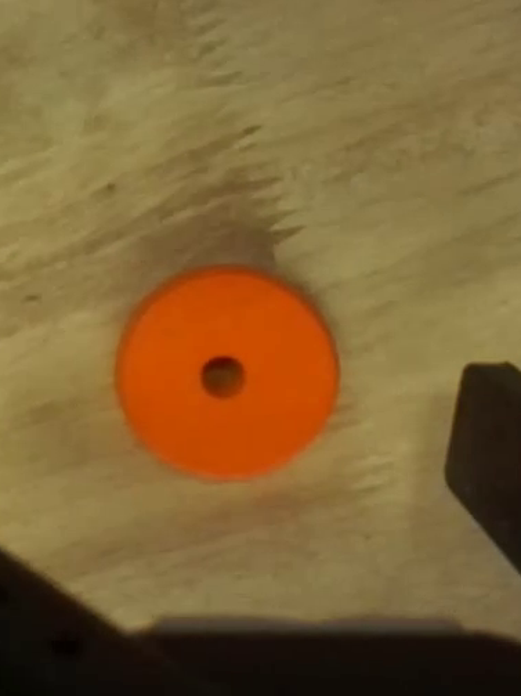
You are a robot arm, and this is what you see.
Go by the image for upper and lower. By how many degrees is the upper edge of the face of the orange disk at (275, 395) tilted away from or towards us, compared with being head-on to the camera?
15° towards us

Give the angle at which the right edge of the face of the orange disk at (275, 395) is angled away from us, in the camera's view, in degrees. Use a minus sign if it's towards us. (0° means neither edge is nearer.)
6

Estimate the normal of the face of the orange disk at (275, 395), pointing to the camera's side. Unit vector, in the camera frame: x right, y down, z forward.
(0.09, 0.21, -0.97)

